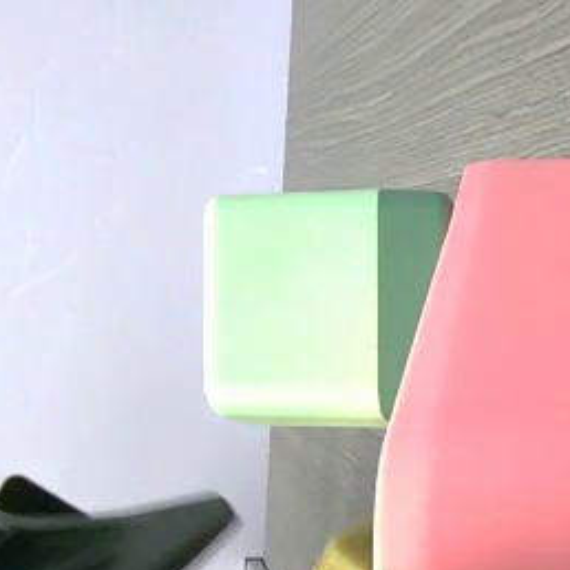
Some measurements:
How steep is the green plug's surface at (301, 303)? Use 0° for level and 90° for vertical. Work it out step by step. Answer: Normal (right, down, forward): x=-0.42, y=-0.21, z=-0.88
Up: x=-0.98, y=-0.08, z=-0.18
Result: 54 degrees
